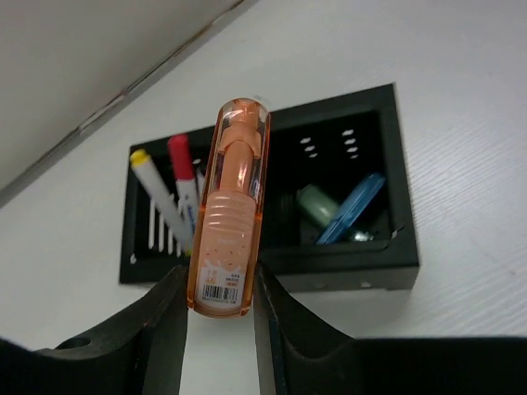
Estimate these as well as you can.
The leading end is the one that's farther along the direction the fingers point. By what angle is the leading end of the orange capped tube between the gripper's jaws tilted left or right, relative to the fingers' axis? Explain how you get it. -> Ends: upper (245, 97); lower (216, 318)
Axis, lower to upper (right, down, forward): x=0.11, y=-0.97, z=0.22
Fingers: x=-0.06, y=-0.72, z=0.70
Result: right by 9 degrees
